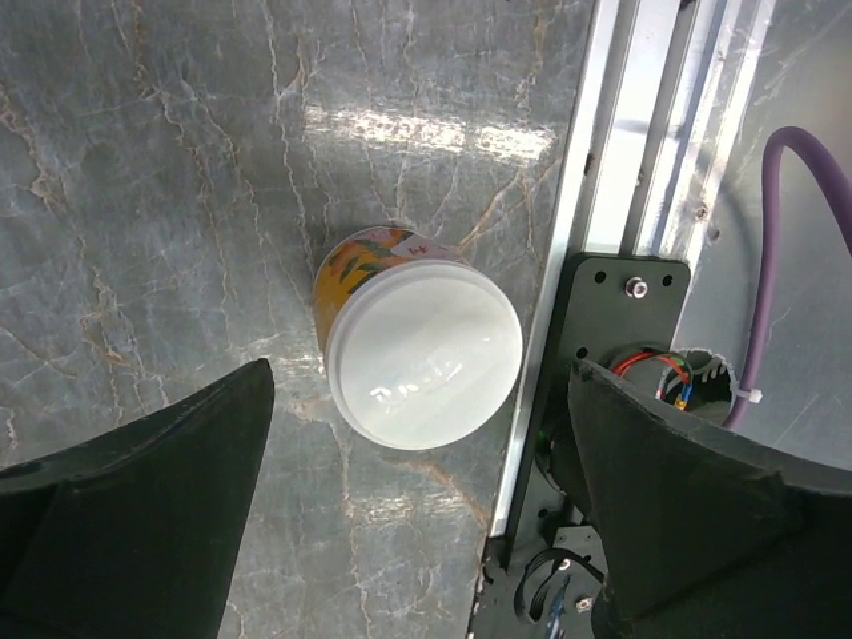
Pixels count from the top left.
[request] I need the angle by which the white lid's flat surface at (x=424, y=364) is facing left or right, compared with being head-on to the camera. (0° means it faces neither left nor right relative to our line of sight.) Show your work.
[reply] Normal (right, down, forward): x=0.28, y=0.33, z=-0.90
Result: 18° right.
